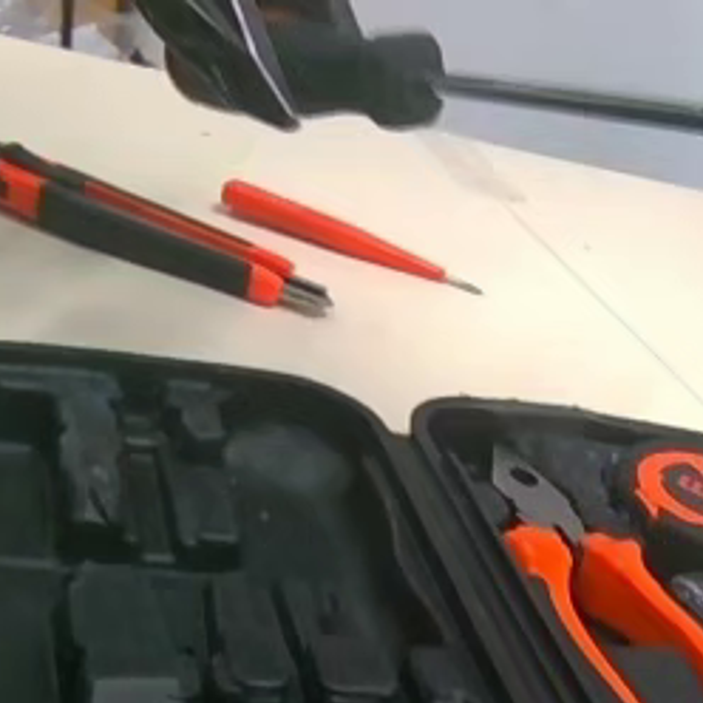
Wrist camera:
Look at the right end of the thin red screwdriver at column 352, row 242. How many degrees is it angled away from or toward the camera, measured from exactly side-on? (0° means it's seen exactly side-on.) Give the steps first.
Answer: Ends: right column 478, row 289; left column 221, row 193
Axis, left to right (right, down, forward): (0.95, 0.31, 0.04)
Result: Away from the camera by 1°
